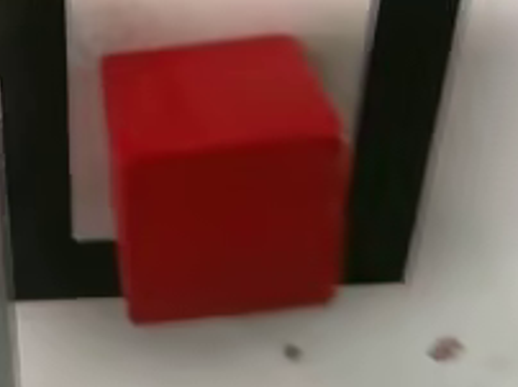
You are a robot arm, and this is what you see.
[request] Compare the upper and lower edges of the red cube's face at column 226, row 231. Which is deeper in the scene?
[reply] The lower edge.
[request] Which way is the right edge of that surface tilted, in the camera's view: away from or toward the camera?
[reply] Away from the camera.
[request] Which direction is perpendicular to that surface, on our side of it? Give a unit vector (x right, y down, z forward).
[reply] x=0.20, y=0.56, z=-0.80
